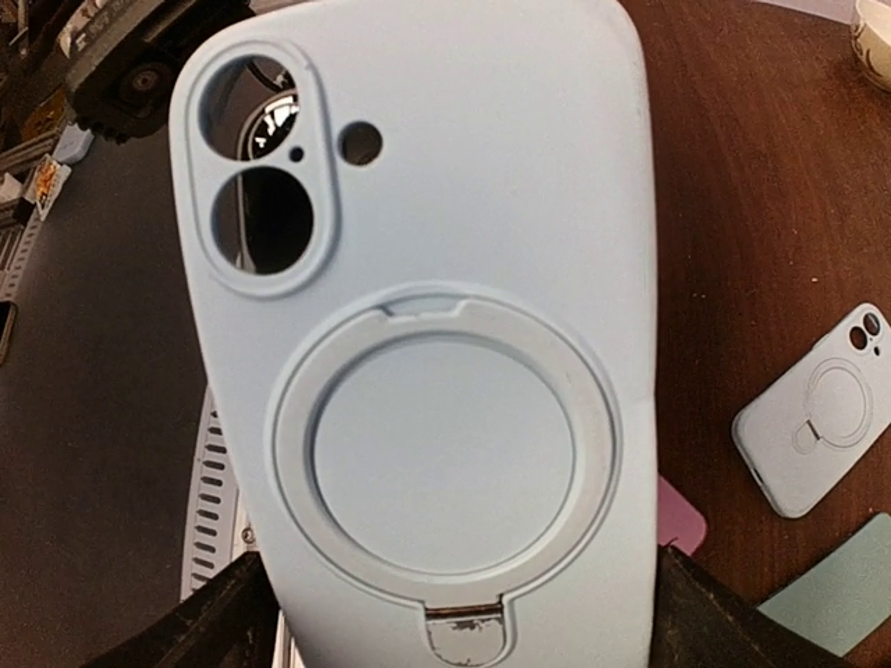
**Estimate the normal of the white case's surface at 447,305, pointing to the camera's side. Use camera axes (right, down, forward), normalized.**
(-0.04, 0.21, -0.98)

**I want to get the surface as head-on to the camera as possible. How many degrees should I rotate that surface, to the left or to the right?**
Turn it 2 degrees to the right

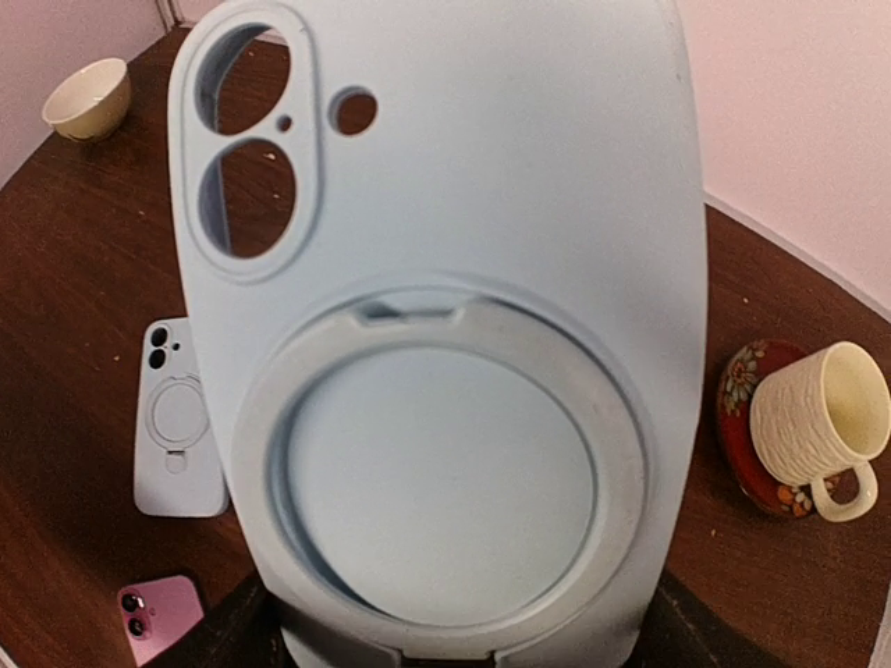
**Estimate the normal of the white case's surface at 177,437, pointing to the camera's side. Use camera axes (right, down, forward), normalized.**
(0.05, -0.39, -0.92)

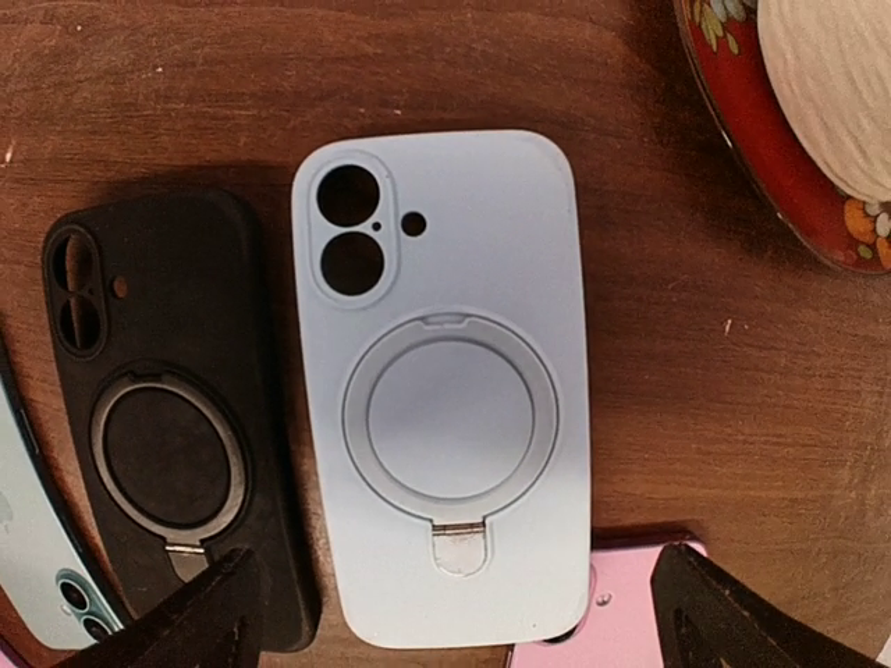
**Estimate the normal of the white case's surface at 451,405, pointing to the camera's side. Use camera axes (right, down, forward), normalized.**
(0.02, 0.06, -1.00)

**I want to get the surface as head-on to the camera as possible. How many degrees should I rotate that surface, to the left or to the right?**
Turn it 2 degrees to the left

